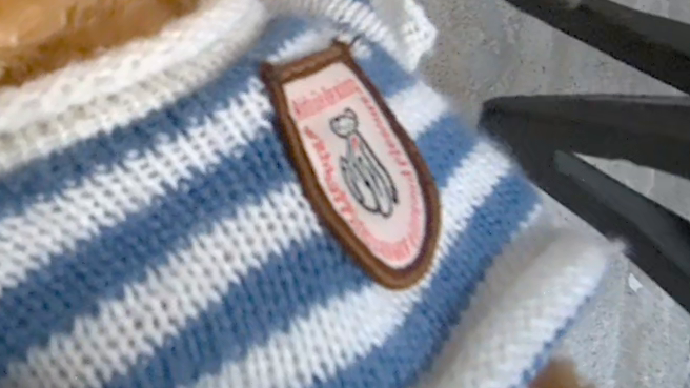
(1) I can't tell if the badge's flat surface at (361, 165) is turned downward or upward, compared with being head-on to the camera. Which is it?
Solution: upward
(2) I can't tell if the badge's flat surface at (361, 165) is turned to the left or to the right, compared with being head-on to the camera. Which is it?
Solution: to the right
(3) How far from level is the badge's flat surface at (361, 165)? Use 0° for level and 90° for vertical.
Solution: 16 degrees
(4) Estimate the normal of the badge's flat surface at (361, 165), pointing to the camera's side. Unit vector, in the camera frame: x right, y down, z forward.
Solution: (0.74, -0.34, -0.58)
